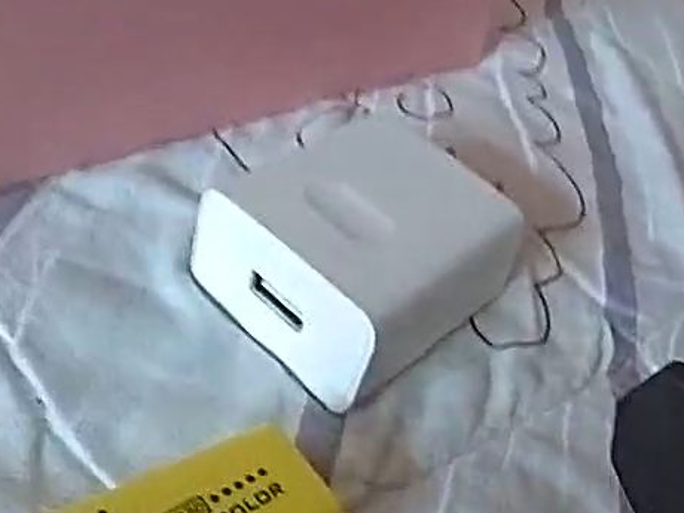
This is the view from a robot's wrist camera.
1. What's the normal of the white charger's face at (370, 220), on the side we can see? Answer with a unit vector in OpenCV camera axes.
x=0.25, y=-0.72, z=-0.65
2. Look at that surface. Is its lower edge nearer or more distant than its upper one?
nearer
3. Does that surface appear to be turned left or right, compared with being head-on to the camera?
right
